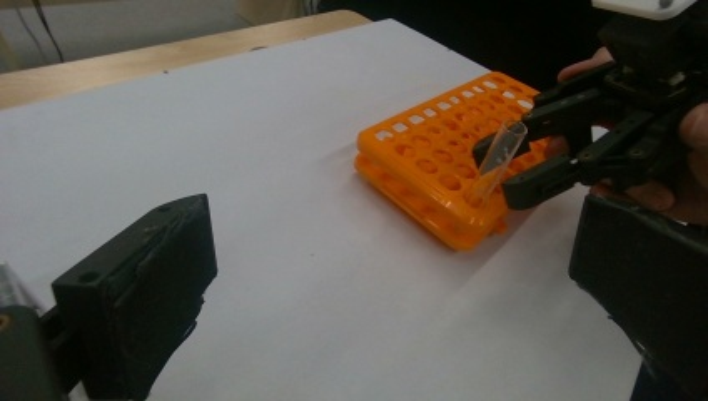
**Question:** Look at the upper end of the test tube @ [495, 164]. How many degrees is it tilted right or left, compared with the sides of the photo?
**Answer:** 27° right.

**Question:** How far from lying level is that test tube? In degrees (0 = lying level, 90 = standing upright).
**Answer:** 83°.

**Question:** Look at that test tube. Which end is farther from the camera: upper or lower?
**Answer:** Lower.

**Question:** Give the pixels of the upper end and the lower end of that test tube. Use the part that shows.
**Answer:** [517, 121] and [473, 206]

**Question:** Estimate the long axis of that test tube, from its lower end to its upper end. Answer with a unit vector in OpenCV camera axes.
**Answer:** (0.06, -0.62, -0.78)

